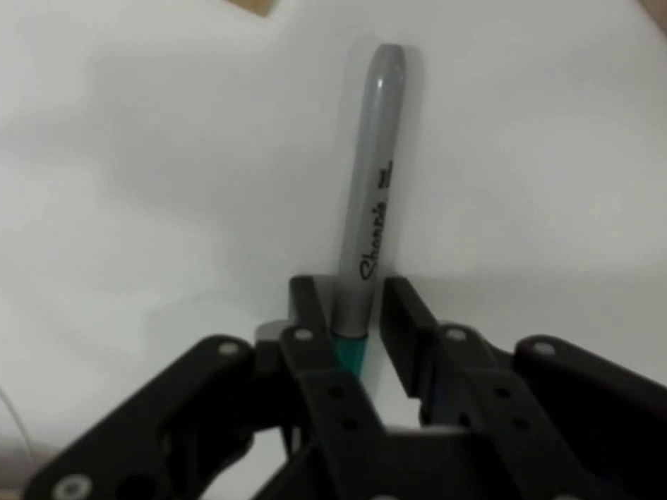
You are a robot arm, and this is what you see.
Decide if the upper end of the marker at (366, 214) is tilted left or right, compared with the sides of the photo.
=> right
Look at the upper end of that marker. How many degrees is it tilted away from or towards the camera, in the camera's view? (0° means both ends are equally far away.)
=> 16° towards
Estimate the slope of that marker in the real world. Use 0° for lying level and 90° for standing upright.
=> 2°
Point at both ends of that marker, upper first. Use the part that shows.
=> (391, 44) and (343, 372)
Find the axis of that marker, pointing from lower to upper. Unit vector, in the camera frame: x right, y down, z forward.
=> x=0.11, y=-0.94, z=-0.33
